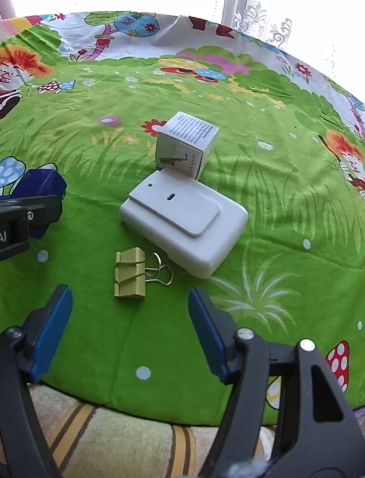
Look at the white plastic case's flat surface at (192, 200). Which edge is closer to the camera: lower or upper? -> The lower edge
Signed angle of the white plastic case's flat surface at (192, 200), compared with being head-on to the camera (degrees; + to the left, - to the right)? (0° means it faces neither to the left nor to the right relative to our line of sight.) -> -3
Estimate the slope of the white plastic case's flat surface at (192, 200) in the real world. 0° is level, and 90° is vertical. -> 11 deg
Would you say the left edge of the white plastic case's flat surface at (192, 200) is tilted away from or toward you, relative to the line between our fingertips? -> Away from me
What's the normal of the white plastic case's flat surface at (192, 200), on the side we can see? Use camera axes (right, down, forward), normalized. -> x=0.01, y=-0.45, z=-0.89
